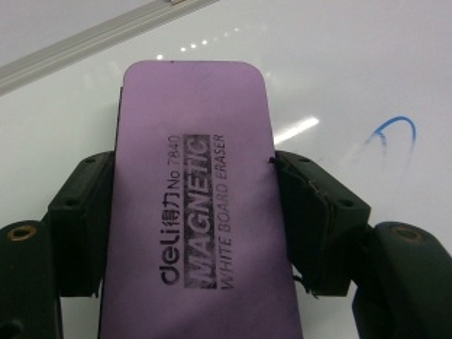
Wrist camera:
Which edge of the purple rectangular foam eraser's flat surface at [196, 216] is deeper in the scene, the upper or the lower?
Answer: The upper edge
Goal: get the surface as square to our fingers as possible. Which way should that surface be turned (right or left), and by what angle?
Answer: Turn it 1° left
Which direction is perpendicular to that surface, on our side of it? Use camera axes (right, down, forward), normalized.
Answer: x=0.19, y=-0.41, z=-0.89
